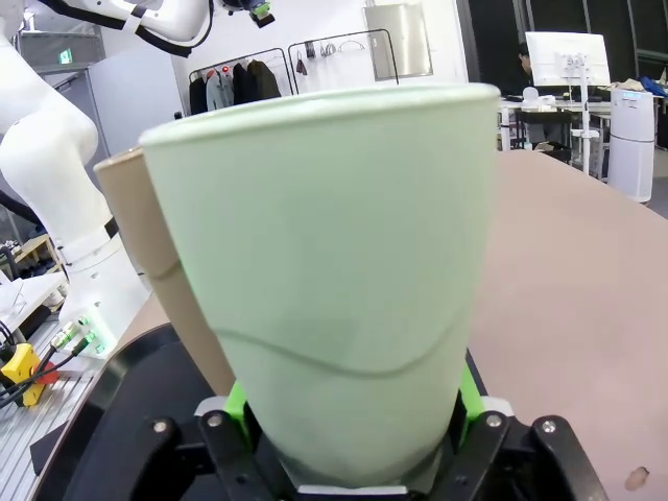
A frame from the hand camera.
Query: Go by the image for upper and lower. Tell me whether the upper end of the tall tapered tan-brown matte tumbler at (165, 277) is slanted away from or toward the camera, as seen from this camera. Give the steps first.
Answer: Ends: upper (115, 155); lower (228, 393)
Axis, lower to upper (right, down, forward): [-0.15, -0.83, -0.54]
Result: Toward.
